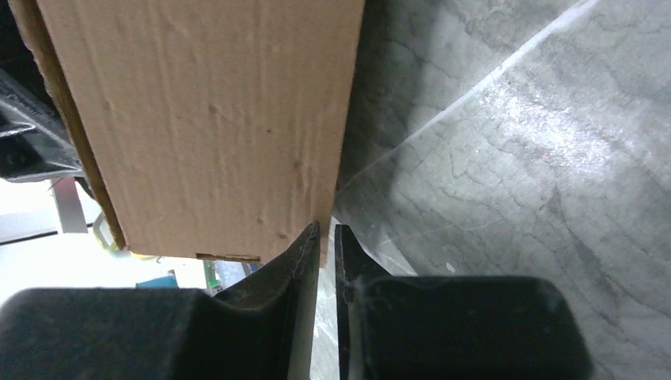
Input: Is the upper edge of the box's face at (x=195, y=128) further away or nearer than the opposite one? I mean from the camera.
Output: nearer
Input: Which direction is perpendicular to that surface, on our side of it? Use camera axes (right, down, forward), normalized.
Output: x=-0.07, y=0.60, z=-0.80
